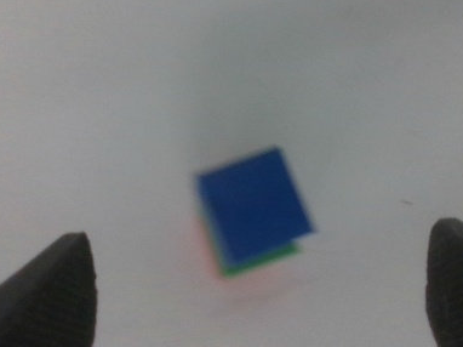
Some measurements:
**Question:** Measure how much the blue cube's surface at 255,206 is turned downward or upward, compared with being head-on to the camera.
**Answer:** 9° upward

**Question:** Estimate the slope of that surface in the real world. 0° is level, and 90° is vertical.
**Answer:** 3°

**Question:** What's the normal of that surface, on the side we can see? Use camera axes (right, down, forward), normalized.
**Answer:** [0.07, -0.21, -0.97]

